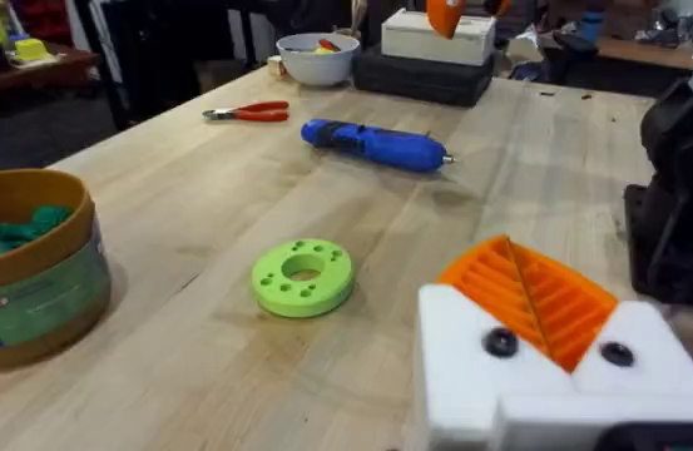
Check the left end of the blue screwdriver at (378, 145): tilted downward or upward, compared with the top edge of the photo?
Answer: Up.
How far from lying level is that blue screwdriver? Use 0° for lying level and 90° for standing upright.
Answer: 1°.
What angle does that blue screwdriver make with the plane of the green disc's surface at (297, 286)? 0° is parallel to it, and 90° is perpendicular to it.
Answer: 1°.
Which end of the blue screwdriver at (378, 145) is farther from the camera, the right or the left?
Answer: Left.
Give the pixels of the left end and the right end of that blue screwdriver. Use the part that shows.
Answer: (302, 127) and (452, 163)
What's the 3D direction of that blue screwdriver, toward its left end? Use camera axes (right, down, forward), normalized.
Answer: (-0.84, -0.27, 0.47)
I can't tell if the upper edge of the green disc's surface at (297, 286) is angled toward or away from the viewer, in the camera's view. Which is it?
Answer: Away.
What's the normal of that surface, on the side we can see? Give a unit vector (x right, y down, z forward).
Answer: (-0.04, -0.81, -0.59)
